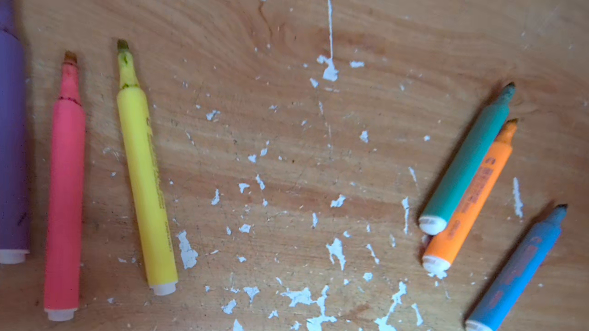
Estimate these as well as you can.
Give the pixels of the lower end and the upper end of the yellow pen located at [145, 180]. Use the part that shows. [165, 295] and [120, 39]
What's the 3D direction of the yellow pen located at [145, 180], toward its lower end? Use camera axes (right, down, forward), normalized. [0.20, 0.96, -0.18]
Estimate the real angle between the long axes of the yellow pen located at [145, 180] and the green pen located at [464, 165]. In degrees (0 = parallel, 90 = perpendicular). 48 degrees.
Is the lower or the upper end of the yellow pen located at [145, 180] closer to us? Lower.
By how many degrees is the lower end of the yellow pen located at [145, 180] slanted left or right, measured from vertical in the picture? 10 degrees right.
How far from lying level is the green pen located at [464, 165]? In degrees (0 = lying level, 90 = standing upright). 0 degrees.
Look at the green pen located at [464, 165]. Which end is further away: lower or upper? Upper.
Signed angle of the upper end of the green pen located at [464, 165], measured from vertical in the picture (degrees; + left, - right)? -30
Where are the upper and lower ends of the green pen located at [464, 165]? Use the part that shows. [512, 82] and [425, 233]
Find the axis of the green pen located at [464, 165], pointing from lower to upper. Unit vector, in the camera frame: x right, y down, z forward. [0.50, -0.71, 0.50]
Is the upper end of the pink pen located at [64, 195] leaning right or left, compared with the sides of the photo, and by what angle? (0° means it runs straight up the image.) 2 degrees right.
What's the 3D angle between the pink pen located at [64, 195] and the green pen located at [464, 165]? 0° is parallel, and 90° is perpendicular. 35 degrees.
